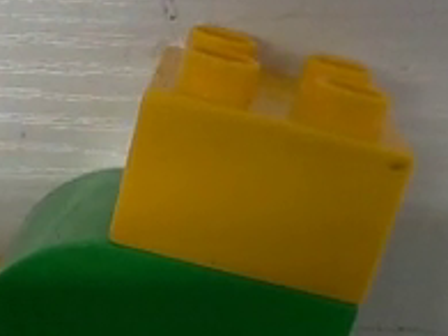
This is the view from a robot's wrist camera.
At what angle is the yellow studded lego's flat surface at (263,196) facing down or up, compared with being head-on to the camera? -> Down by 17°.
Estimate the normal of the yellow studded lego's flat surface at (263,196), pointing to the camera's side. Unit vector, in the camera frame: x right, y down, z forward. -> x=-0.02, y=0.27, z=-0.96
